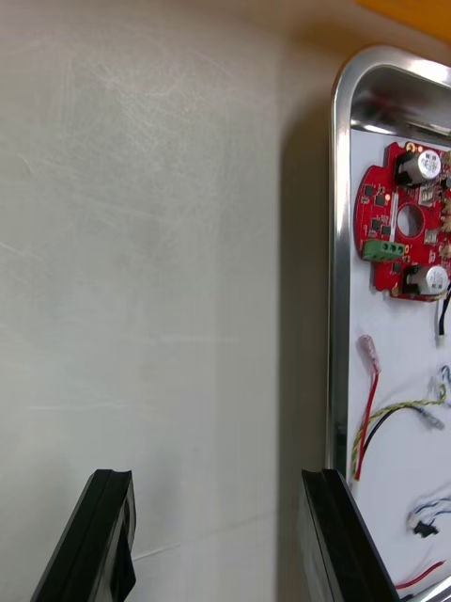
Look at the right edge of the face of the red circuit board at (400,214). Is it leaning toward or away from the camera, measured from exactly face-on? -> Away.
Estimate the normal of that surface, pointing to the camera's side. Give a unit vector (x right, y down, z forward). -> x=0.42, y=0.06, z=-0.91
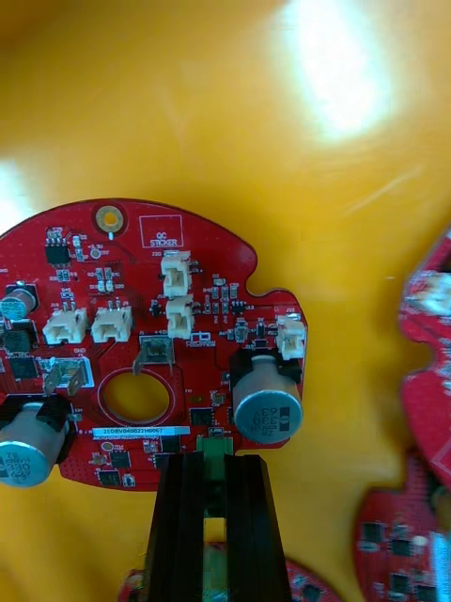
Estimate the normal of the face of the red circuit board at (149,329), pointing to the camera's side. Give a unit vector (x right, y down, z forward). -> x=0.02, y=0.38, z=-0.93
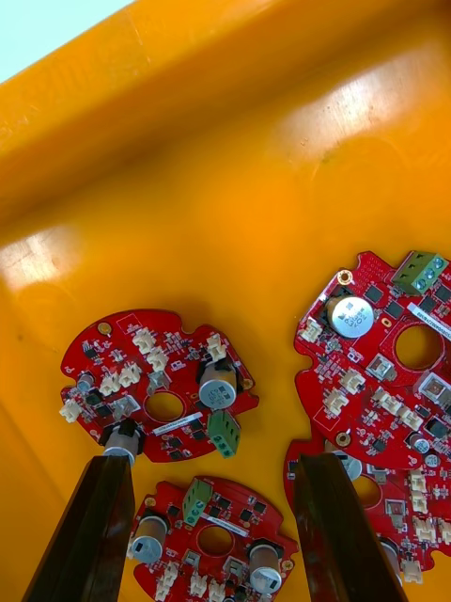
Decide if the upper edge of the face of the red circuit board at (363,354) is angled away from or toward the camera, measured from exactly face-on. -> Toward.
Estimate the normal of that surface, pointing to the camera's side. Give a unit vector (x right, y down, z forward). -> x=-0.04, y=0.08, z=-1.00
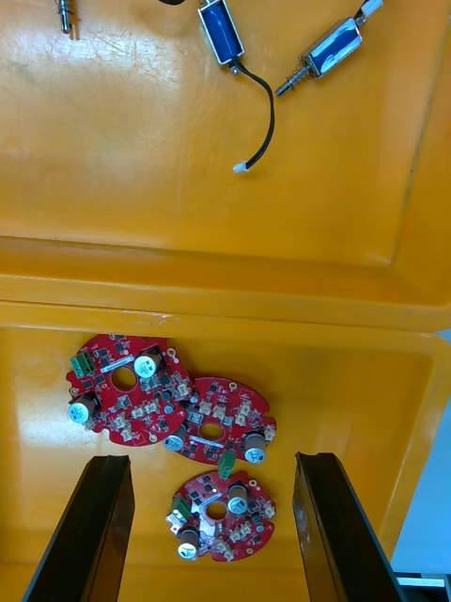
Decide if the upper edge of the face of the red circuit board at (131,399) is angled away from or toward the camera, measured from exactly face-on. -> Toward.
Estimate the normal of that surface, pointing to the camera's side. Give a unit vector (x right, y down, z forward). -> x=-0.14, y=0.13, z=-0.98
